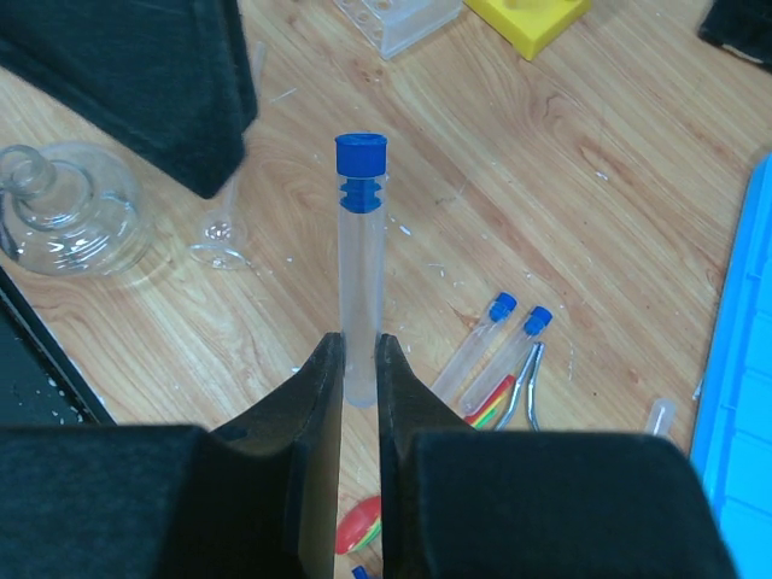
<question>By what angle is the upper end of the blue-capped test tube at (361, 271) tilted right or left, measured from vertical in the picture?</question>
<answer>0°</answer>
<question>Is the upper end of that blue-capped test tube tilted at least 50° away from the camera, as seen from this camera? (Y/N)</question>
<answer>N</answer>
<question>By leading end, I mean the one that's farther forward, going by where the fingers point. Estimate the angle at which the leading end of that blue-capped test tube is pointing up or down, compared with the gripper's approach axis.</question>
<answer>73° up</answer>
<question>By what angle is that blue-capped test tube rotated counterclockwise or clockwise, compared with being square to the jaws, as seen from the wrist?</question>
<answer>1° clockwise</answer>
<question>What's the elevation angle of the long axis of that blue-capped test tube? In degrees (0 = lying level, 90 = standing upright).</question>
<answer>47°</answer>
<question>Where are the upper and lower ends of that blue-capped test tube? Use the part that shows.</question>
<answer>(361, 133) and (360, 407)</answer>
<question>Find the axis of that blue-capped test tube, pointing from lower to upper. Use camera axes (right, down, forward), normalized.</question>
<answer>[0.03, -0.84, -0.55]</answer>
